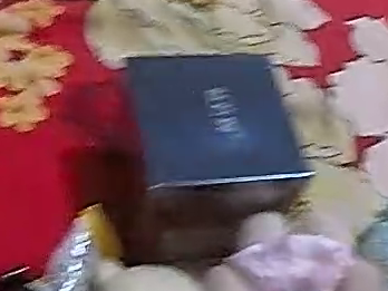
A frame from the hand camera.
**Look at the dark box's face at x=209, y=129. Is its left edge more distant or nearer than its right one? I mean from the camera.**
nearer

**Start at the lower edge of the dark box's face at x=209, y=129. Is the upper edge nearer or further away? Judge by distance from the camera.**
further away

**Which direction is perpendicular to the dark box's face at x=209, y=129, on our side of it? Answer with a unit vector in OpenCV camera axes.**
(0.20, -0.58, -0.79)

